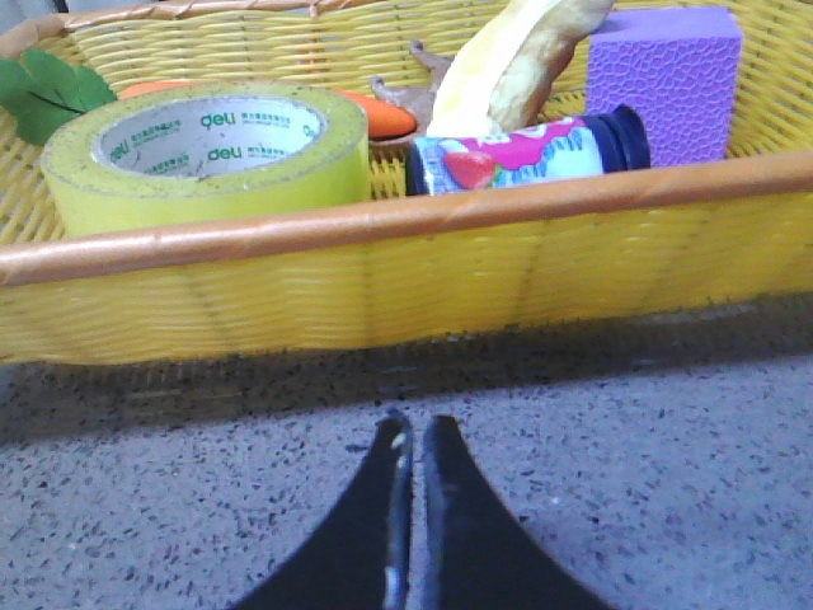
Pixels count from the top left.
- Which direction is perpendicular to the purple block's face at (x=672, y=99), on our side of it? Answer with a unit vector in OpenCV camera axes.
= (-0.31, 0.55, -0.78)
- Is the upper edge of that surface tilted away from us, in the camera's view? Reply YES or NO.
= NO
